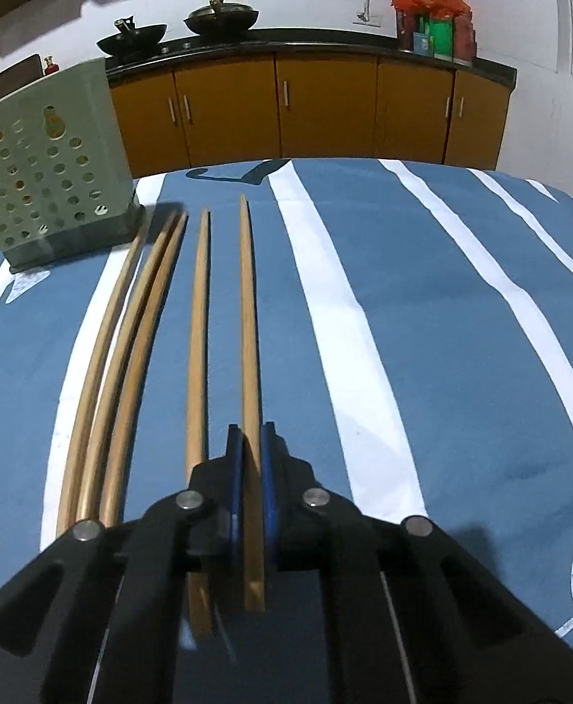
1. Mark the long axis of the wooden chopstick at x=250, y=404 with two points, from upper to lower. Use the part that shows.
x=246, y=195 and x=256, y=611
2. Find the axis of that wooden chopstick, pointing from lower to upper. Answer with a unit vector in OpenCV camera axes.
[-0.09, -0.79, 0.61]
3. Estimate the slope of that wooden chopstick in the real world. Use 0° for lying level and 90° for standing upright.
0 deg
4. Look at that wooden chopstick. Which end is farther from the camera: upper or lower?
upper
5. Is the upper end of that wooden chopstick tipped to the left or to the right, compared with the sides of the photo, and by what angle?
left by 1 deg
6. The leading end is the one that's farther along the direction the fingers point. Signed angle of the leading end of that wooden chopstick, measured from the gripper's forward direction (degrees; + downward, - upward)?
-38
